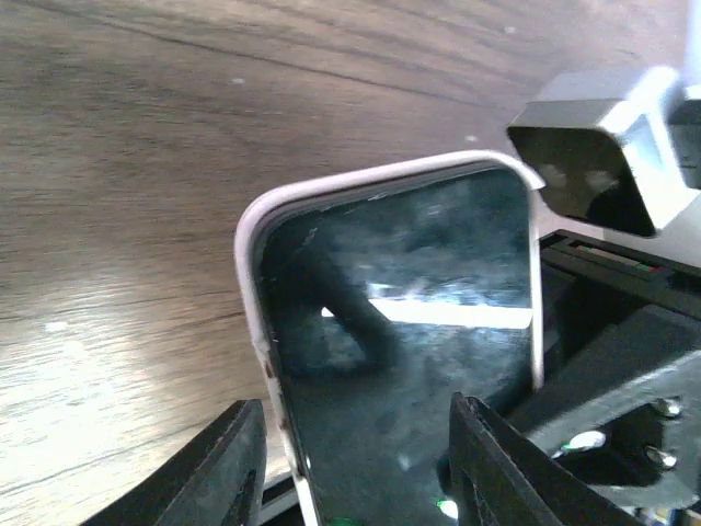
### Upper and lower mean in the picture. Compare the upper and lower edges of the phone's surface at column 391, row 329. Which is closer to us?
upper

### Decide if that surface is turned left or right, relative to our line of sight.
right

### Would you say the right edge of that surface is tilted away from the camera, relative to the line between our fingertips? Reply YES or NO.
YES

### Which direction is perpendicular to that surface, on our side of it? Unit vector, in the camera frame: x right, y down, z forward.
x=0.38, y=0.27, z=-0.89

